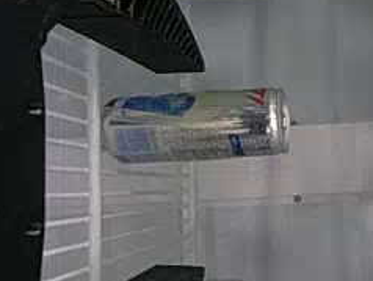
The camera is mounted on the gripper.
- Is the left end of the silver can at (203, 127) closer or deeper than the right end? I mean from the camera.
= Deeper
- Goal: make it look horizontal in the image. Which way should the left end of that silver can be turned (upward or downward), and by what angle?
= Turn it upward by 3 degrees
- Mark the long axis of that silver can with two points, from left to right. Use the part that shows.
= (102, 132) and (289, 123)
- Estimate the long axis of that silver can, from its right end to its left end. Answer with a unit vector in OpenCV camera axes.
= [-0.93, 0.06, 0.37]
